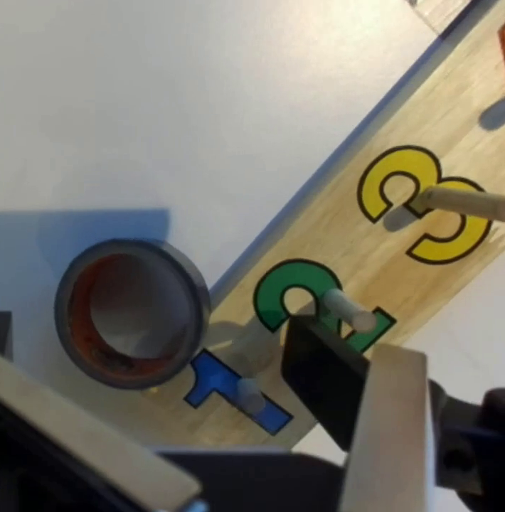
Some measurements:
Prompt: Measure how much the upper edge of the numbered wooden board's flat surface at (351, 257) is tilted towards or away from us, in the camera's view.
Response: 13° towards us

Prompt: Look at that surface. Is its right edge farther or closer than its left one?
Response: Farther

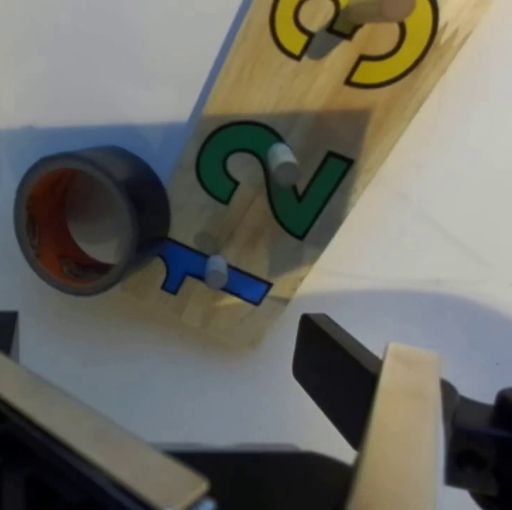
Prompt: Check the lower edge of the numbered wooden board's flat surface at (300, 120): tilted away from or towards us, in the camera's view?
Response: Away from us

